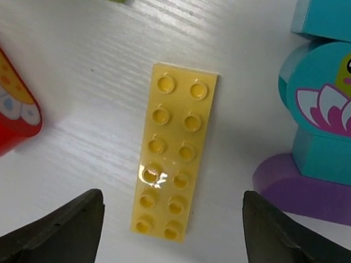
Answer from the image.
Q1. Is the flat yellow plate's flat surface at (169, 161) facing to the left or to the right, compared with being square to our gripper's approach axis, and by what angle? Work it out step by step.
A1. Normal (right, down, forward): [-0.12, 0.26, -0.96]
Fingers: [0.03, -0.72, 0.69]
Result: Left by 6 degrees

